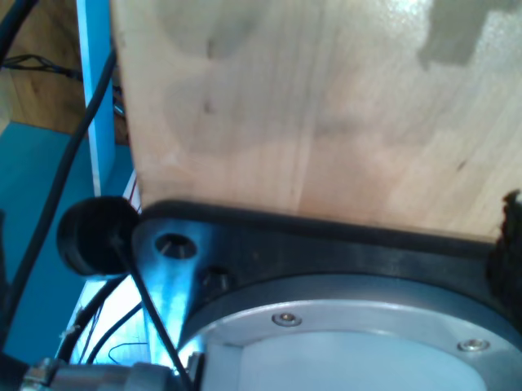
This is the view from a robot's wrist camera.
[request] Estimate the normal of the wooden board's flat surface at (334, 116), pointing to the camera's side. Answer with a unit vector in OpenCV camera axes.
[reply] x=-0.09, y=0.72, z=-0.68
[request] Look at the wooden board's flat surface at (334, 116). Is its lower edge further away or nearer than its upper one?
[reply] Further away
